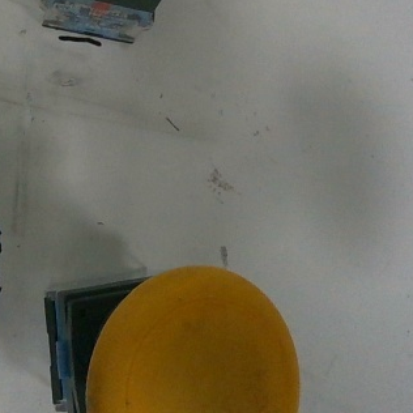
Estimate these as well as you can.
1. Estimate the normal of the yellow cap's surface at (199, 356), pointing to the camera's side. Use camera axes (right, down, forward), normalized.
x=0.35, y=-0.14, z=-0.93
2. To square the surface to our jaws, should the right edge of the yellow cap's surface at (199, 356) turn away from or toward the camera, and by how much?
Turn it toward the camera by 14 degrees
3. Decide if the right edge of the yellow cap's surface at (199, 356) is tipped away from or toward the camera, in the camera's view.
Away from the camera
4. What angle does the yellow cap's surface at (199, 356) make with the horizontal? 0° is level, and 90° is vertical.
4 degrees
